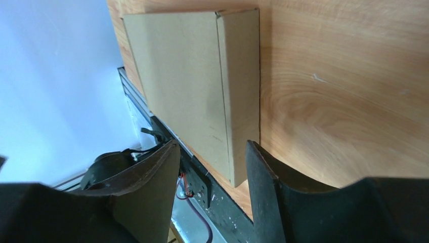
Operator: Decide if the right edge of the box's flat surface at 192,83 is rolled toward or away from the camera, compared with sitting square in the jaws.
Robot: toward the camera
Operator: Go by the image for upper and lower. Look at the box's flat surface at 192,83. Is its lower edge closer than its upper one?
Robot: no
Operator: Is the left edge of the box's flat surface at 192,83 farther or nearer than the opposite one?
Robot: farther
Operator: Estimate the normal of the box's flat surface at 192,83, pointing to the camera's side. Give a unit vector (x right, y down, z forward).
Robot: x=-0.79, y=0.39, z=-0.48
